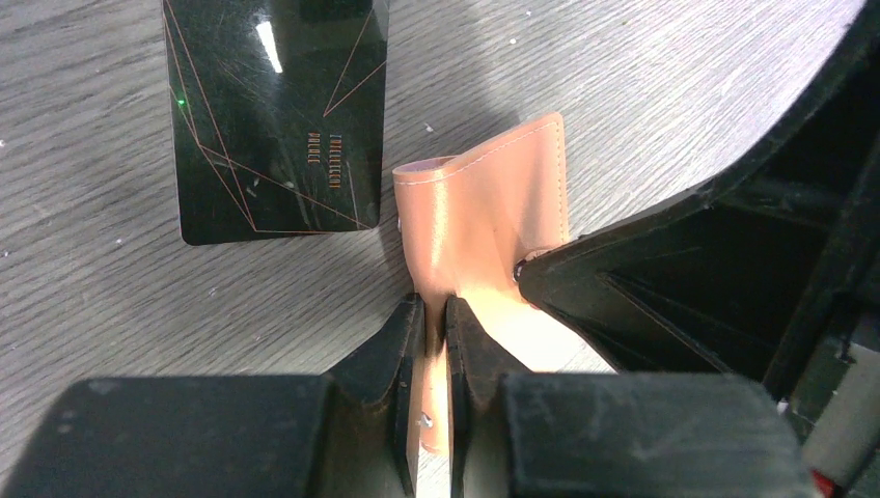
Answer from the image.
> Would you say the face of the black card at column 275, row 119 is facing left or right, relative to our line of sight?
right
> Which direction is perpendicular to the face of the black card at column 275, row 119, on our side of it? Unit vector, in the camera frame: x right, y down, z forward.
x=0.61, y=0.26, z=-0.75
